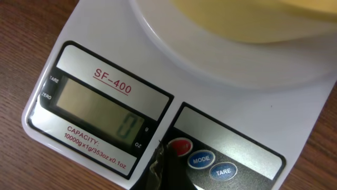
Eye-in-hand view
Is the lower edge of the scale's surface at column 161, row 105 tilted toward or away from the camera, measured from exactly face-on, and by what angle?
7° away
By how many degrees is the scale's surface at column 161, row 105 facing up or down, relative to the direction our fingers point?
23° up
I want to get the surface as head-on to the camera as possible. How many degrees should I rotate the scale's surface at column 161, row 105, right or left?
turn it 3° right
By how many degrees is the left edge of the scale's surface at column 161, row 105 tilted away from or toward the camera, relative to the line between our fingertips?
1° away
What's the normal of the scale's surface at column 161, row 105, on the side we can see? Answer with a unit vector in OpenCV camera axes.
x=-0.02, y=0.06, z=-1.00
